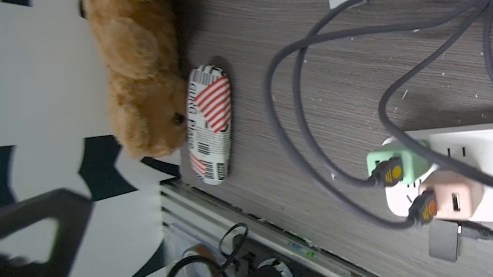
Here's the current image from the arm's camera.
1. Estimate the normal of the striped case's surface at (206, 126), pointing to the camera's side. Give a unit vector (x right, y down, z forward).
[-0.59, 0.30, -0.75]
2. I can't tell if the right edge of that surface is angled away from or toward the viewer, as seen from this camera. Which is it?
Toward.
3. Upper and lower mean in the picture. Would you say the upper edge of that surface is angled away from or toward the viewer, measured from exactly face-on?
Toward.
